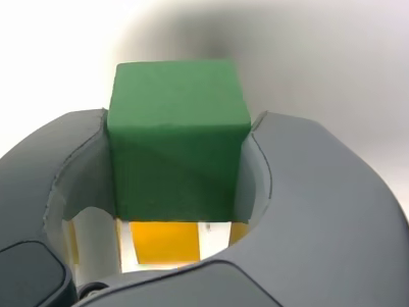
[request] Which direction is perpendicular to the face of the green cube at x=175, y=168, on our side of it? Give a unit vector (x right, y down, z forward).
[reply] (0.06, 0.51, -0.86)
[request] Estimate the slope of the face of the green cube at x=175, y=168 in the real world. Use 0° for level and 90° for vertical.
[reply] 8°.
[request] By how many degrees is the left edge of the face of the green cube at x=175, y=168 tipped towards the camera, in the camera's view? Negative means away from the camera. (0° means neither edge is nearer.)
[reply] 0
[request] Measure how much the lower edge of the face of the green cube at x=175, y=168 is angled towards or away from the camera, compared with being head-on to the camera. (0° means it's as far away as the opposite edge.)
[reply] Away from the camera by 33°.
